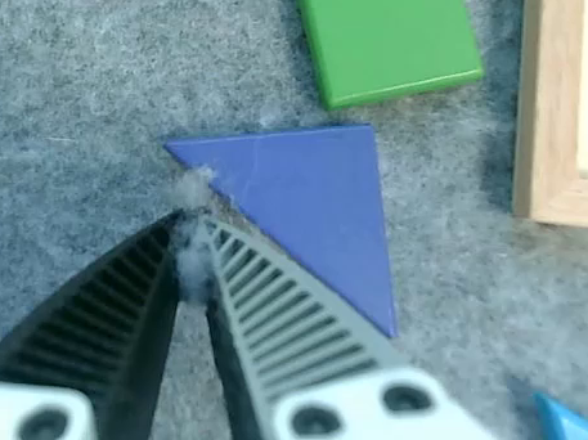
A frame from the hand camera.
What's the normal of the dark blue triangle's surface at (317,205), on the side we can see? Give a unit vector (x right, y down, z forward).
(0.06, 0.01, -1.00)
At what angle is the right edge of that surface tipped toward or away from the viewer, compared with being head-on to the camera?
6° away.
